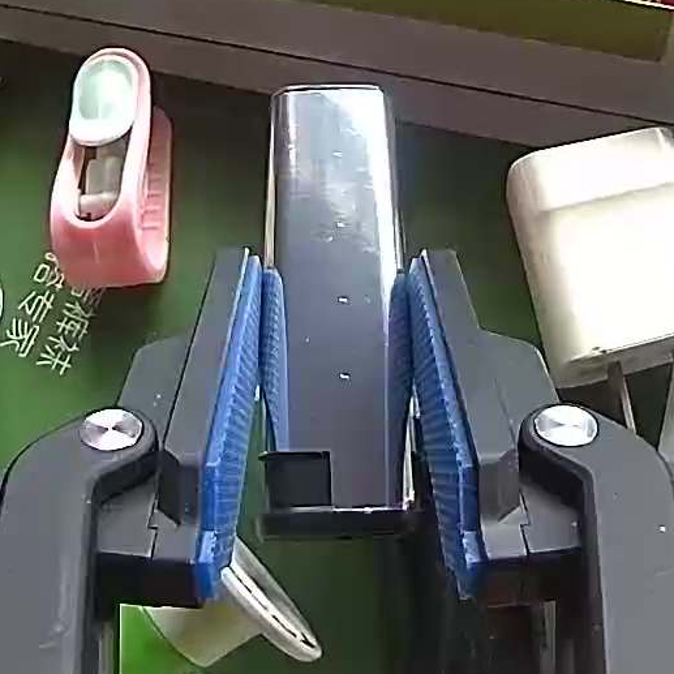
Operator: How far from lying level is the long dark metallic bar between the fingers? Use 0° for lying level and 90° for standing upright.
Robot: 1 deg.
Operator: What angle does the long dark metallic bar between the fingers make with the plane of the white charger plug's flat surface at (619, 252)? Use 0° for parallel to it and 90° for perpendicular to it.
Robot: 3 deg.
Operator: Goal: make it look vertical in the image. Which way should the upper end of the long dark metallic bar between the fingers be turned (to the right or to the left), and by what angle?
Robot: Turn it 1 deg right.
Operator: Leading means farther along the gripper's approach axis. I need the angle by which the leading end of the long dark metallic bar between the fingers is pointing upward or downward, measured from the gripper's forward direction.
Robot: 37 deg up.
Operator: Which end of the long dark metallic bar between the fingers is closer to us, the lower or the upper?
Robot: Lower.
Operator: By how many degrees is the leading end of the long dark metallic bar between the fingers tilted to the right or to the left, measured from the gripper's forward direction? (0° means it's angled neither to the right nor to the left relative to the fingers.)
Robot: 1 deg left.
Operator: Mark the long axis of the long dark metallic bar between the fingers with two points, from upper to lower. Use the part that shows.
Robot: (331, 87) and (341, 536)
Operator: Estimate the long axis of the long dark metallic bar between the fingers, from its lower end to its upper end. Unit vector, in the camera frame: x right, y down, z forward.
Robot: (-0.02, -0.94, 0.34)
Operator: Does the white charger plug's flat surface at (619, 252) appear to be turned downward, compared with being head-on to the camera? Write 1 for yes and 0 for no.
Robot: 0
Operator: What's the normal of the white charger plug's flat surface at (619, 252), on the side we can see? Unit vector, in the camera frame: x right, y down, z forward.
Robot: (-0.11, -0.28, -0.95)
